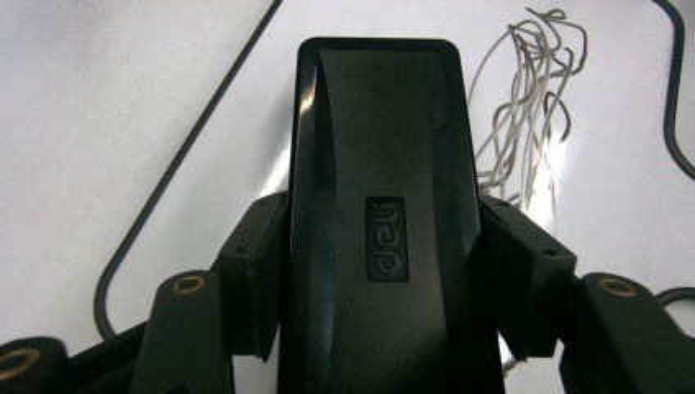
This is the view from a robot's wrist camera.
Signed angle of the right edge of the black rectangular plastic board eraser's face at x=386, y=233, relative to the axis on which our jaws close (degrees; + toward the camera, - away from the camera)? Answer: -1
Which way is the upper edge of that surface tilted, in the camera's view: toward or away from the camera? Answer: Away from the camera.
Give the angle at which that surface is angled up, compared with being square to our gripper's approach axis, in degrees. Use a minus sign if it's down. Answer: 37
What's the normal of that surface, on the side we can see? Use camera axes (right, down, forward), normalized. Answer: [0.02, -0.33, -0.94]
